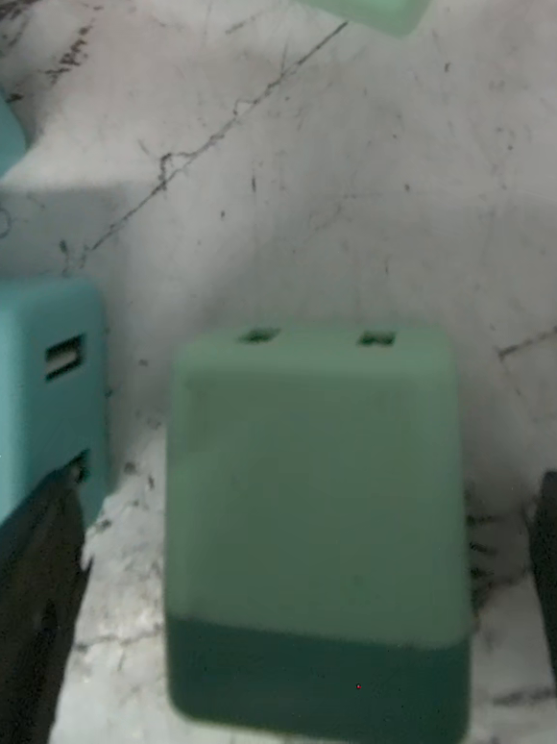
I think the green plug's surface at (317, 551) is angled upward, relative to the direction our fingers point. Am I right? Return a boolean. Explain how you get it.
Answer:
Normal (right, down, forward): (-0.20, 0.24, -0.95)
Fingers: (0.03, -0.71, 0.71)
Result: true
